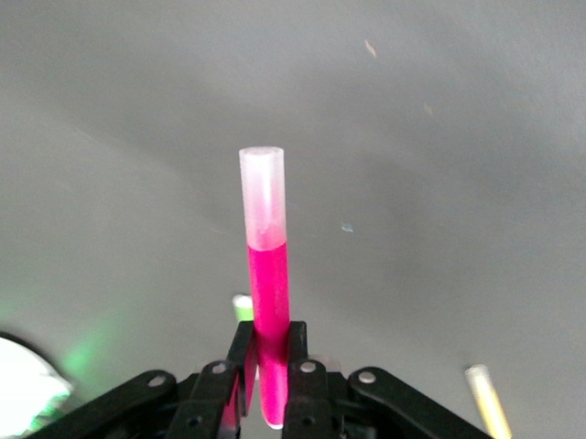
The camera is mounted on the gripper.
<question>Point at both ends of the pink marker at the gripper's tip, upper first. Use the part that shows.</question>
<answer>(262, 147) and (276, 428)</answer>
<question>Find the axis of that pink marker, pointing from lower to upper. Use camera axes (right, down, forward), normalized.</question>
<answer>(-0.02, -0.93, -0.38)</answer>
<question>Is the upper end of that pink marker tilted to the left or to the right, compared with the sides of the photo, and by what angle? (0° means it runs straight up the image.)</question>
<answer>to the left by 3°</answer>
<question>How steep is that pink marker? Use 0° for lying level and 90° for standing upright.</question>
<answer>11°</answer>
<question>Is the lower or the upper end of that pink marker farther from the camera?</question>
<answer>the lower end</answer>
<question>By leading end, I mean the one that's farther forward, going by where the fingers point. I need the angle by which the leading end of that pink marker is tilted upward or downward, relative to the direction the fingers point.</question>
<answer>downward by 72°</answer>
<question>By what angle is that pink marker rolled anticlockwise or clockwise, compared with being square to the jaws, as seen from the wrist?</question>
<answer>0°</answer>
